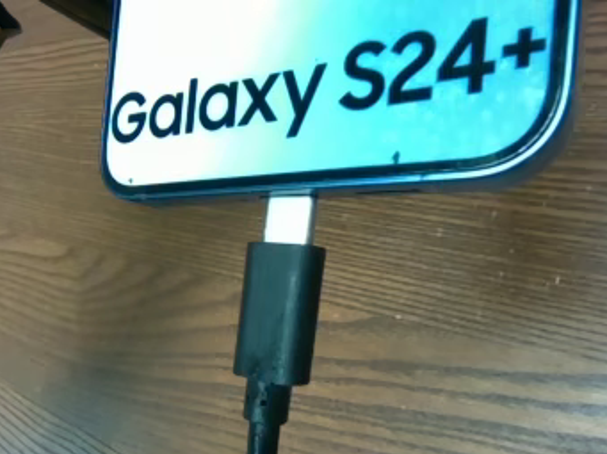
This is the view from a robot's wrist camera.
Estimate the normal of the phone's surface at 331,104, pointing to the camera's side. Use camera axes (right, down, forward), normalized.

(-0.49, -0.17, -0.86)

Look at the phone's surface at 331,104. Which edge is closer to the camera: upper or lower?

lower

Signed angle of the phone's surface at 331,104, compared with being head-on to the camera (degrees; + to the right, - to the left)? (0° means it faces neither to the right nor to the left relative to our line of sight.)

-29

